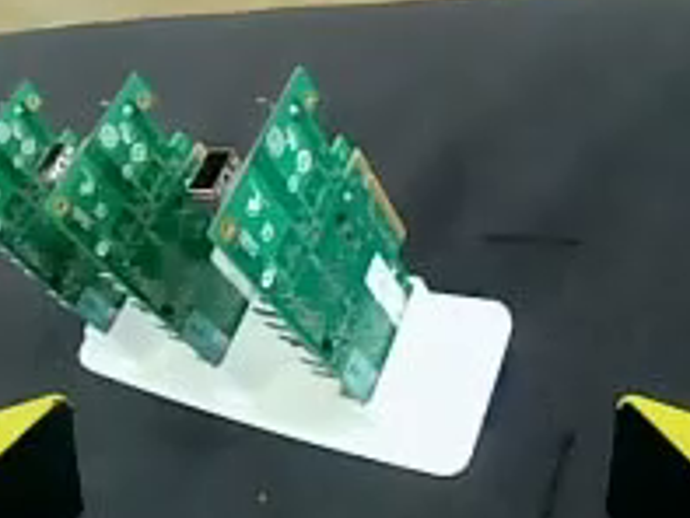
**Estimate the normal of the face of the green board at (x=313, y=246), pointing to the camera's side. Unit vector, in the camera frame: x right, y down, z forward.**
x=0.84, y=0.12, z=-0.53

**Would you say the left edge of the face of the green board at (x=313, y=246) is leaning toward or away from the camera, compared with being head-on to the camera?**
toward the camera

